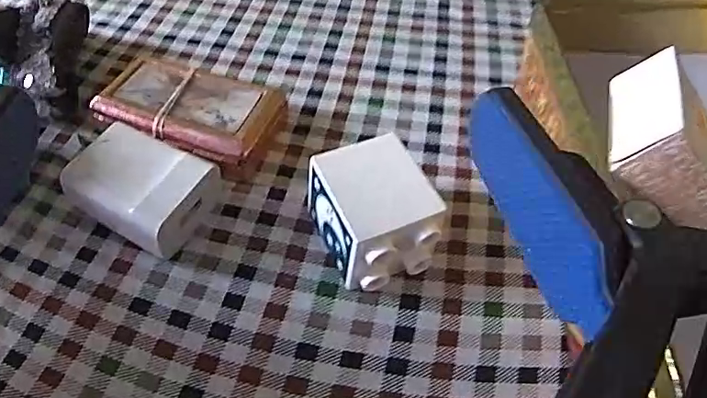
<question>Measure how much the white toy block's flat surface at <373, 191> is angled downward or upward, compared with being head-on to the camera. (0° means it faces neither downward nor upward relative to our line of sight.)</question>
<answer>upward by 37 degrees</answer>
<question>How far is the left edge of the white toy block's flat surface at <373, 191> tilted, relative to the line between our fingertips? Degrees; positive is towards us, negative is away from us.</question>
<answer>-3</answer>
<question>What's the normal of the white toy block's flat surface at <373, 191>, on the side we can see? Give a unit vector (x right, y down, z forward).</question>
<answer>x=0.07, y=-0.60, z=-0.80</answer>
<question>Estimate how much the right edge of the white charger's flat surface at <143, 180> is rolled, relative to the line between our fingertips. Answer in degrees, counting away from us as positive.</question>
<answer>-5</answer>
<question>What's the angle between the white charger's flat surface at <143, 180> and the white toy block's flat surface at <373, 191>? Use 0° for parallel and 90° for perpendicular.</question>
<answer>2 degrees</answer>
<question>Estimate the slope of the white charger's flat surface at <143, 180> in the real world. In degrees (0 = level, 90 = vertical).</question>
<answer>2 degrees</answer>
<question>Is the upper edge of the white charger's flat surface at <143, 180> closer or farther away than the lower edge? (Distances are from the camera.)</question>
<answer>farther away</answer>
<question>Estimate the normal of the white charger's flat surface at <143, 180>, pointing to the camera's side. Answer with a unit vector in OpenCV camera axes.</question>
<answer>x=0.03, y=-0.60, z=-0.80</answer>
